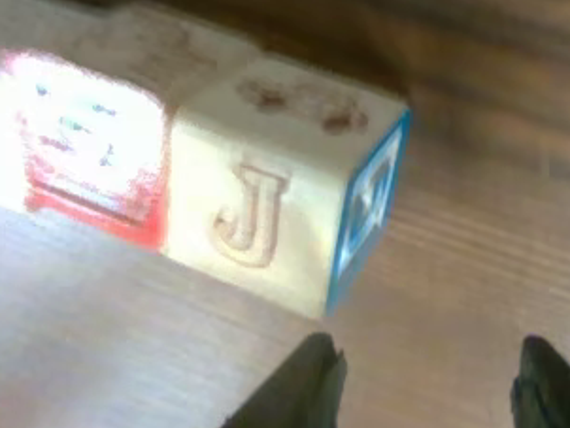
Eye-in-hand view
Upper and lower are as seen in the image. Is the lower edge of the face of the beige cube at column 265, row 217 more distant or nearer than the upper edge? More distant
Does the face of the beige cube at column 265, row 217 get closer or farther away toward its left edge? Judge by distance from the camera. Farther away
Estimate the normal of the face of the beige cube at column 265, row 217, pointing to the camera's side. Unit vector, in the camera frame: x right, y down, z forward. [-0.47, 0.52, -0.72]
